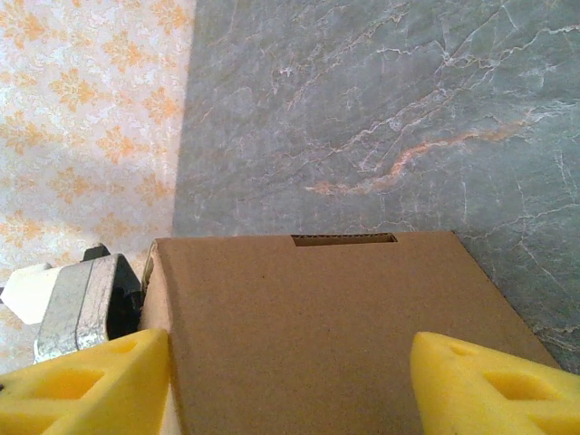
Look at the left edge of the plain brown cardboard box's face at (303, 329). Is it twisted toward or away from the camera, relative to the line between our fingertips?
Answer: toward
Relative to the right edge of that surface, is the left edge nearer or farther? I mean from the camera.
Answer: nearer
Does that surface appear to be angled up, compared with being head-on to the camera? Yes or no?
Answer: yes
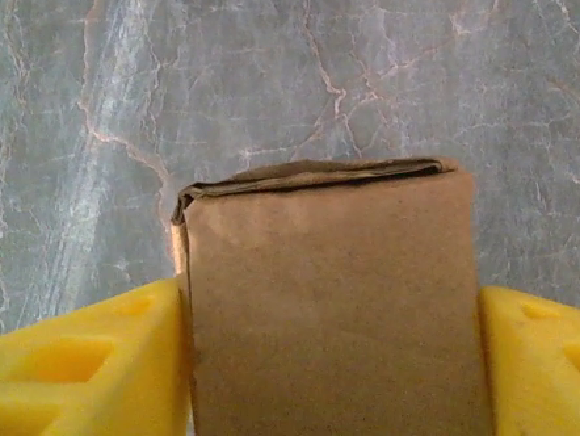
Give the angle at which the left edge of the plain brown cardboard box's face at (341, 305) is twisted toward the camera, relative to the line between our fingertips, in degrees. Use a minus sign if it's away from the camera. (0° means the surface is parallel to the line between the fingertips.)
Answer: 4
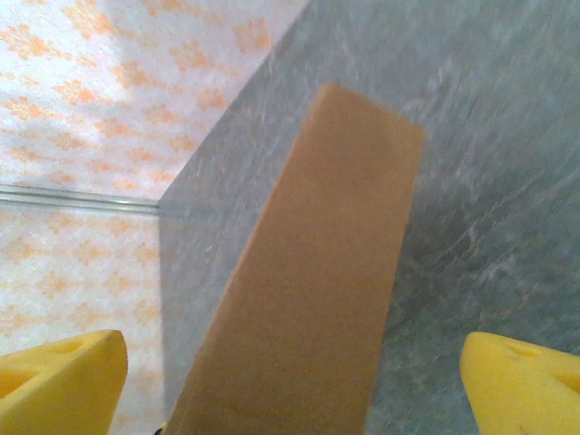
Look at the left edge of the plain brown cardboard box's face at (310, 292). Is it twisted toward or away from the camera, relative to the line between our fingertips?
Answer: toward
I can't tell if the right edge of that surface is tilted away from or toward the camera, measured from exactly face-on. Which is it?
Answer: away
